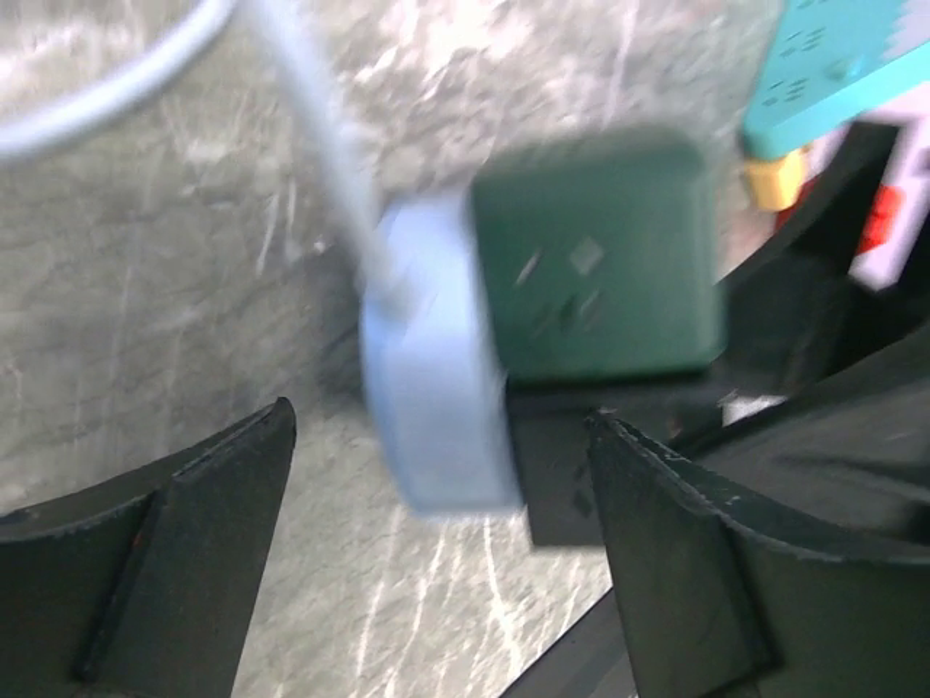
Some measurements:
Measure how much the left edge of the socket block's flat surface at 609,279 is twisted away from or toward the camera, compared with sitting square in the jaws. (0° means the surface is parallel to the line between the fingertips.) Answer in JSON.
{"direction": "away", "degrees": 5}
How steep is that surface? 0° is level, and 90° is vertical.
52°.
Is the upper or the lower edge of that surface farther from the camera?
Lower.
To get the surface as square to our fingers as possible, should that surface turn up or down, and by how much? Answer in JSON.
{"turn": "down", "degrees": 24}
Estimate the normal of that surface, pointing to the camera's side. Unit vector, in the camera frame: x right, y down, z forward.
(-0.10, 0.43, -0.90)
